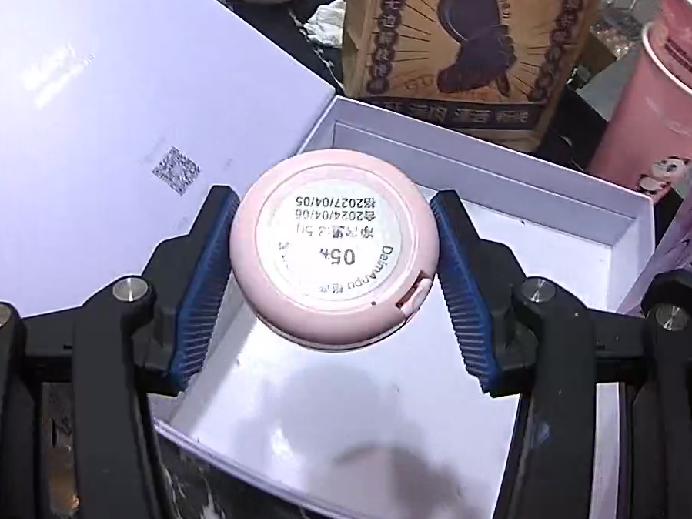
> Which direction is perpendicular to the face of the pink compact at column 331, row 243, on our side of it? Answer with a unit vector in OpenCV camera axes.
x=0.07, y=-0.30, z=-0.95
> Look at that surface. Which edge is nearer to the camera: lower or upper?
The lower edge.
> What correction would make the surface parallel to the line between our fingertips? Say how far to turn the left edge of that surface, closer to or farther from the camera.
Turn it farther from the camera by 1°.
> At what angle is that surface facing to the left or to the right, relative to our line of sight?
To the right by 2°.
